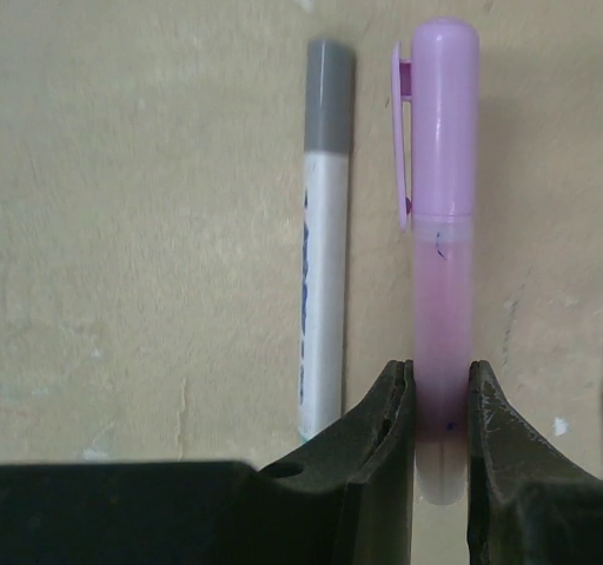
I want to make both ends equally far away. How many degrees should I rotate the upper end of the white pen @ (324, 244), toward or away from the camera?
turn it 7 degrees away from the camera

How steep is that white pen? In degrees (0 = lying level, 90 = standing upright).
1 degree

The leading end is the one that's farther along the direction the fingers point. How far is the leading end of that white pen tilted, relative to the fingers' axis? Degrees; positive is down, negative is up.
-52

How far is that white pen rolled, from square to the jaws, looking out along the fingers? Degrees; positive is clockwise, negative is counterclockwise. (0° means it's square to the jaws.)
5

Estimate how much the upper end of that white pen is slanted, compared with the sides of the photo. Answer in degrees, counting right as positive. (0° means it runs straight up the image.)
1

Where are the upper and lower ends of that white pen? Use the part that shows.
(329, 39) and (321, 438)

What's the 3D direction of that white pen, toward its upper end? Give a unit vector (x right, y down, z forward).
(0.01, -0.98, -0.17)

